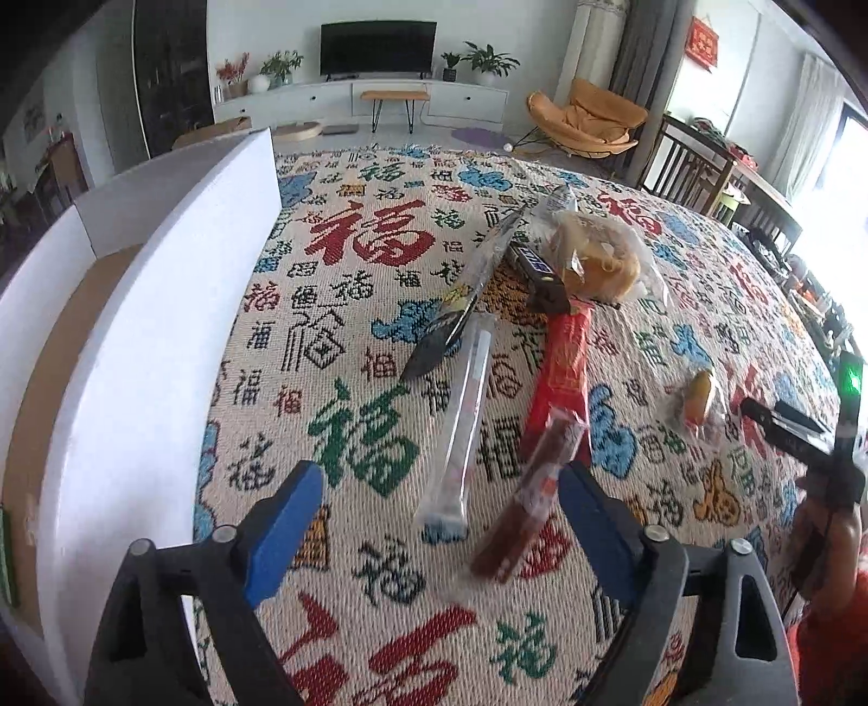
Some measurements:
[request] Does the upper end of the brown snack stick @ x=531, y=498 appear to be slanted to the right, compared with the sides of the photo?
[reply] yes
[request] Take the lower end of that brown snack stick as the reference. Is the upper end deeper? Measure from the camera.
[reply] yes
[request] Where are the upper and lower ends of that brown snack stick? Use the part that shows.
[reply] x=570, y=409 and x=486, y=582
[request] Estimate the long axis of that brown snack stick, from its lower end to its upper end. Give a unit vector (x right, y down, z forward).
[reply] (0.50, -0.75, 0.43)
